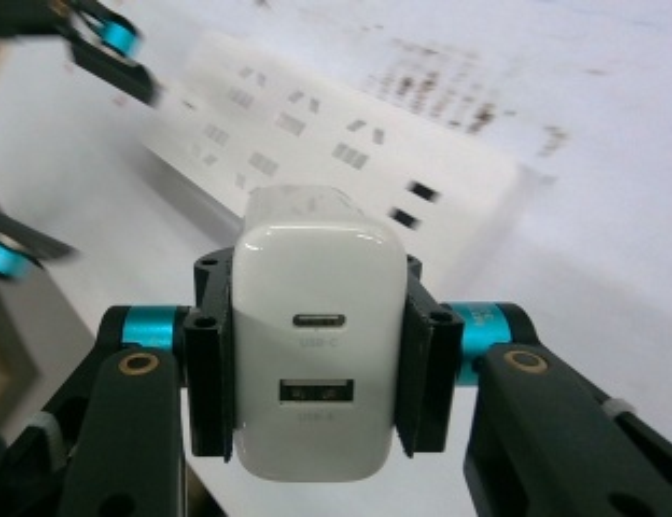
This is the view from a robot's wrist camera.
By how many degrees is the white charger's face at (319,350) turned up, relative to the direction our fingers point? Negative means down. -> 3
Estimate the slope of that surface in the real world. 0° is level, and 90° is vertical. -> 42 deg
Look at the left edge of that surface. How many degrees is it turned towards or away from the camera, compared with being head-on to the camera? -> 7 deg towards
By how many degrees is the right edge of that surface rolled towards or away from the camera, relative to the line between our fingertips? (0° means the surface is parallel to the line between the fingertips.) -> 1 deg towards
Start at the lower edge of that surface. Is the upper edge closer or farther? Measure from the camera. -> closer
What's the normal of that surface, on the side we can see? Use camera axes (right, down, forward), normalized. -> [0.15, 0.26, -0.95]
